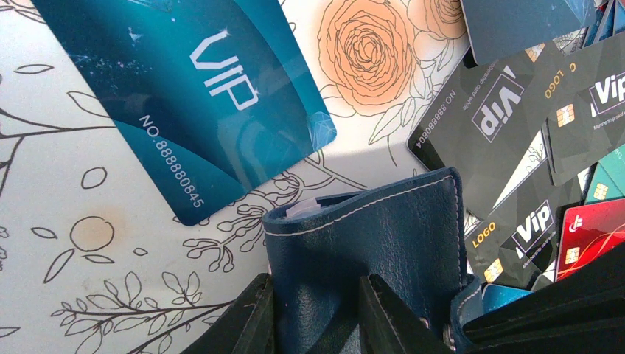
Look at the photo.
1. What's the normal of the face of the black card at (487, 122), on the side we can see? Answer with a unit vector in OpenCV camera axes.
(0.38, 0.10, -0.92)
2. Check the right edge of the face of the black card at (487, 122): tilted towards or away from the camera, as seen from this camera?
away
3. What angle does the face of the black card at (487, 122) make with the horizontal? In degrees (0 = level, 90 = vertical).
2 degrees
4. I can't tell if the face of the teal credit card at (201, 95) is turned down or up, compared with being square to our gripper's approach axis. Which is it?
up
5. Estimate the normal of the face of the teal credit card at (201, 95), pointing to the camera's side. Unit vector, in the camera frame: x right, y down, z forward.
(0.42, 0.11, -0.90)
